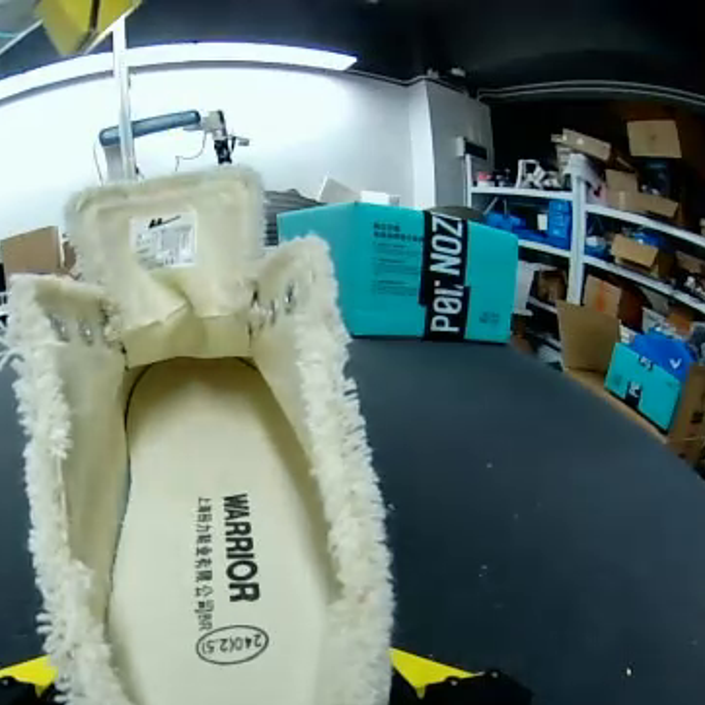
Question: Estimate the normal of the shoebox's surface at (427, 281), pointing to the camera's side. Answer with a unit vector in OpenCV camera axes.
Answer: [0.36, 0.31, -0.88]

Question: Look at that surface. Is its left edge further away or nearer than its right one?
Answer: nearer

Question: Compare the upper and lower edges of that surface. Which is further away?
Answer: the lower edge

